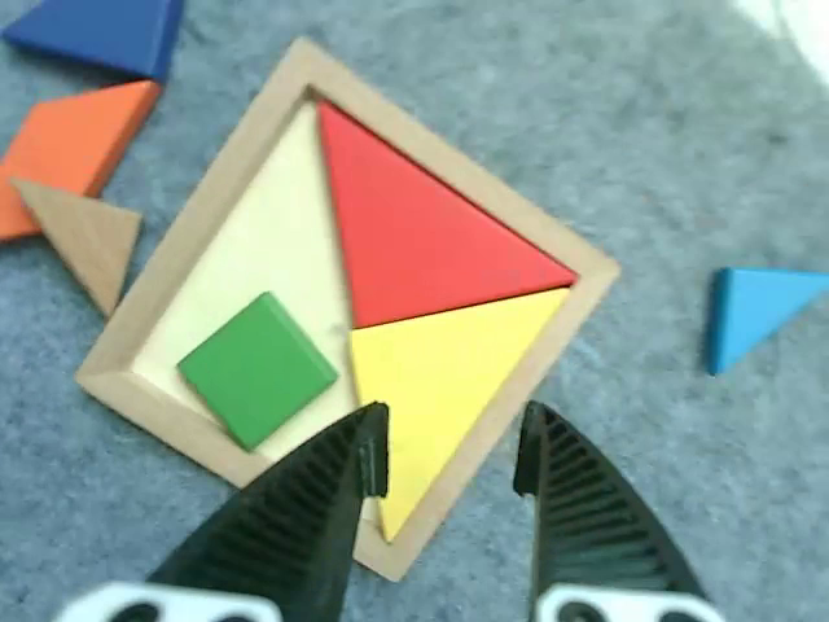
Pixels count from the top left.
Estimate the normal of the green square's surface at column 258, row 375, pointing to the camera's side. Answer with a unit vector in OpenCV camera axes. (-0.01, 0.07, -1.00)
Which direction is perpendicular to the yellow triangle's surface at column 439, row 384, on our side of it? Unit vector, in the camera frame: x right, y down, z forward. (0.01, 0.09, -1.00)
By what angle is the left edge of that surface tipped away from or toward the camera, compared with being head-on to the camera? toward by 3 degrees
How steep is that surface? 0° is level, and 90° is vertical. 1 degree
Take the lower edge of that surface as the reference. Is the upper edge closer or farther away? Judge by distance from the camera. closer
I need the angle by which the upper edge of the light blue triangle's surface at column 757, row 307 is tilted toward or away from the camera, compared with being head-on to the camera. toward by 3 degrees
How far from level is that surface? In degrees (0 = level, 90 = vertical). 2 degrees
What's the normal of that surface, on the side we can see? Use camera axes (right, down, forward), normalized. (-0.02, 0.05, -1.00)
